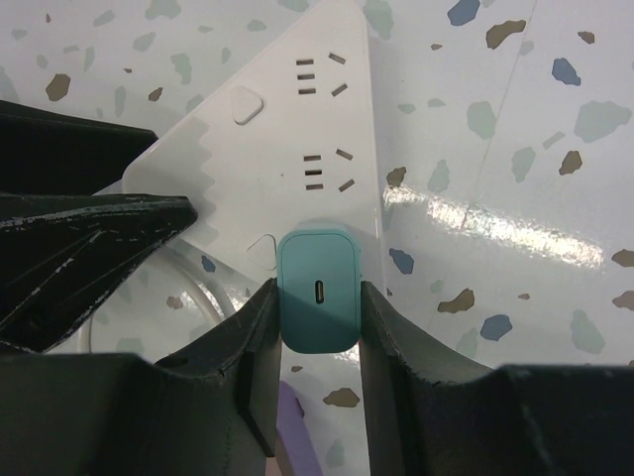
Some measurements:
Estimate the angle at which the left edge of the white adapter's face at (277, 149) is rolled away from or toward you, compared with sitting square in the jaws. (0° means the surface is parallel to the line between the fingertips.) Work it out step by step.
Normal (right, down, forward): (-0.06, 0.03, -1.00)
Line between the fingertips: (1.00, 0.00, -0.02)
Result: Away from me by 2 deg
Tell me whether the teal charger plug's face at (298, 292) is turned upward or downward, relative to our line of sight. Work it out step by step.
Normal (right, down, forward): (-0.05, 0.12, -0.99)
Result: Downward
